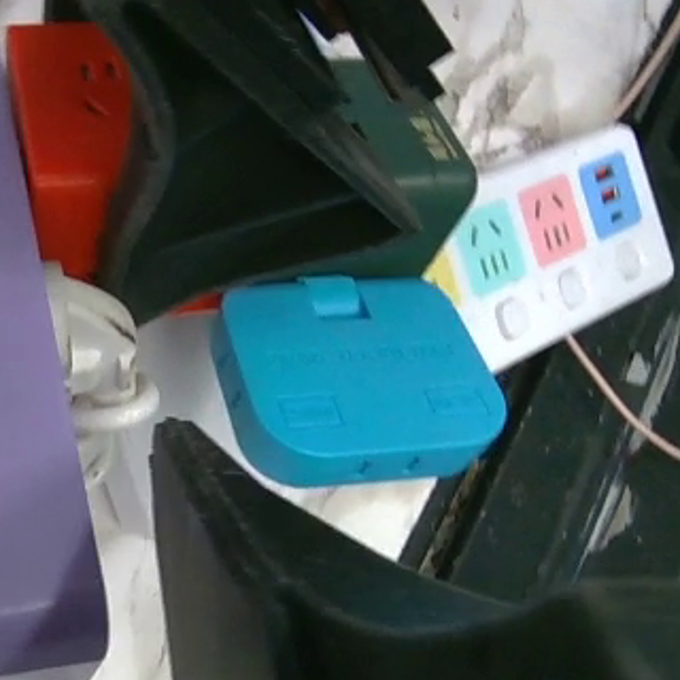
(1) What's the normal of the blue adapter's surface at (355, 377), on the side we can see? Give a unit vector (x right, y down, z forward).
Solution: x=0.32, y=-0.52, z=-0.79
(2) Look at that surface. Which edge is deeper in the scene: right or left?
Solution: the right edge
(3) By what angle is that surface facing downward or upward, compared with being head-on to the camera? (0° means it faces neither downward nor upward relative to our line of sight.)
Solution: upward by 31 deg
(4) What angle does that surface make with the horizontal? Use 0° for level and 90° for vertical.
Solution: 31 deg
